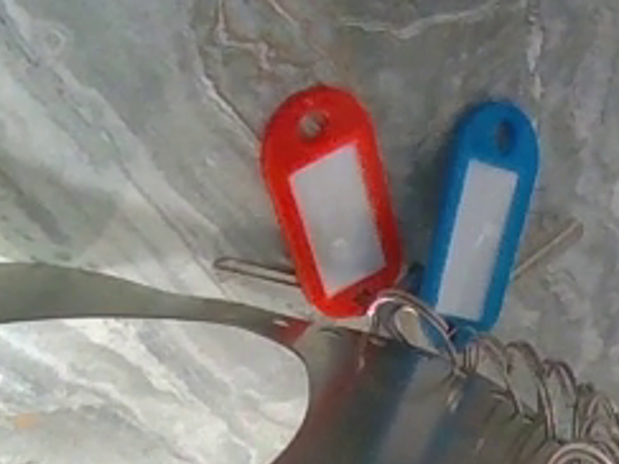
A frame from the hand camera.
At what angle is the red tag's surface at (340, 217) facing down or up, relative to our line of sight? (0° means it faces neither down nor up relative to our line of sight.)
down by 32°
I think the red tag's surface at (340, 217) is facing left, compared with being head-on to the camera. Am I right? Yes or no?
no
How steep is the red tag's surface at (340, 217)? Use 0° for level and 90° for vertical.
2°
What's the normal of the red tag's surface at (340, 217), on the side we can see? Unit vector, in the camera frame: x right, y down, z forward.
(0.42, 0.48, -0.77)
